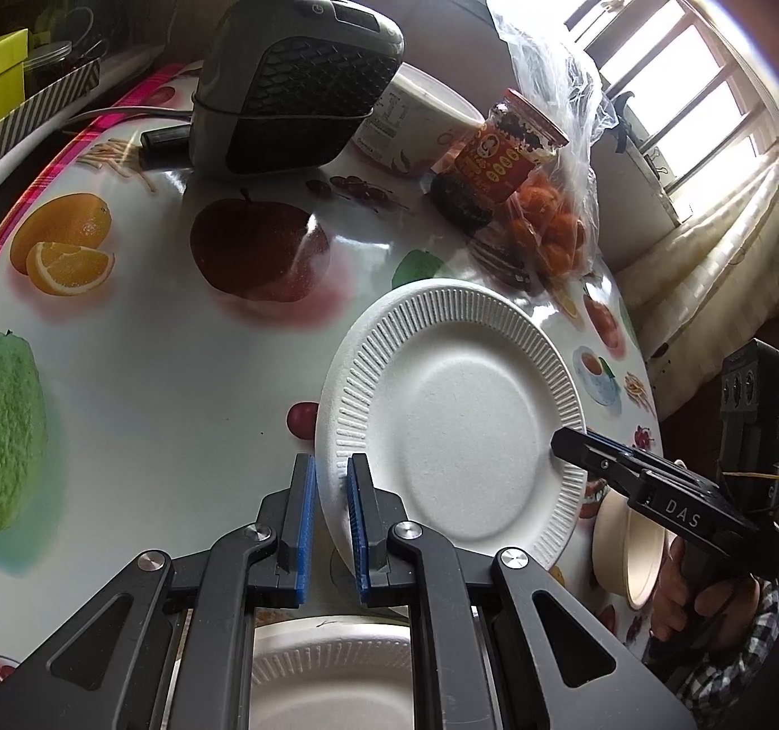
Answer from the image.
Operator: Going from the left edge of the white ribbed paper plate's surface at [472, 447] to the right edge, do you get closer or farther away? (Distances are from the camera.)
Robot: farther away
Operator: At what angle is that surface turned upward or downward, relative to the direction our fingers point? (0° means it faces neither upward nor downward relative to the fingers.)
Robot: upward by 31°
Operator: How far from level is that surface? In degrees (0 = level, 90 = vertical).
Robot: 8°
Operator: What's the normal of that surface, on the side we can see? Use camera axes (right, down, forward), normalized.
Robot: [0.44, -0.30, -0.85]
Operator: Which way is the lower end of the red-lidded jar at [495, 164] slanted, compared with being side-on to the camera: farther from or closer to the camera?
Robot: farther from the camera
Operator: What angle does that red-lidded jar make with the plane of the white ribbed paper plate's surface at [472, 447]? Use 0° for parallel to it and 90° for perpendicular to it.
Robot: 82°
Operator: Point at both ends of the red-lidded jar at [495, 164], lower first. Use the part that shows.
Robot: [447, 219] and [541, 111]
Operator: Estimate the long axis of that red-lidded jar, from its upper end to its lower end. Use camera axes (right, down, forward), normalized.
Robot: [-0.49, 0.40, 0.77]
